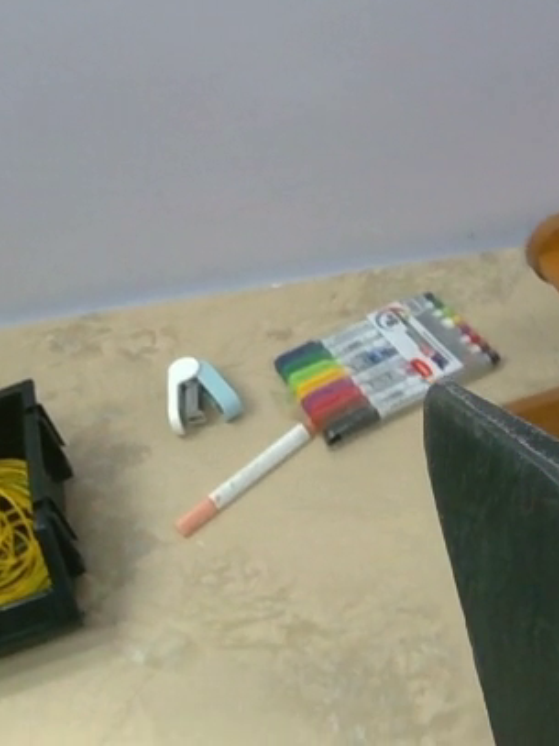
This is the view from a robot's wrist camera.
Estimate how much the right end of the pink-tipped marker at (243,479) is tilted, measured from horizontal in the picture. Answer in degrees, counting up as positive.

39

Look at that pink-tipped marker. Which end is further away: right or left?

The right end.

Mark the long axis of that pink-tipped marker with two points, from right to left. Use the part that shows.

(308,427) and (178,532)

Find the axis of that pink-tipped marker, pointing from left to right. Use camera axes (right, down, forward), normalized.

(0.74, -0.58, 0.34)

